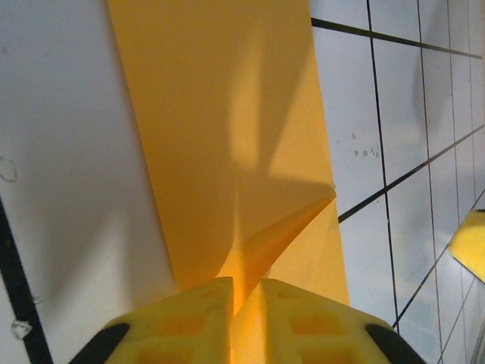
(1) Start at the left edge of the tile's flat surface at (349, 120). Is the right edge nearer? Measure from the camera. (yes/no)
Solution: No.
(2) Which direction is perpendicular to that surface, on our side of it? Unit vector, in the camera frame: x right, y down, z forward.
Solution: x=0.68, y=0.01, z=-0.73
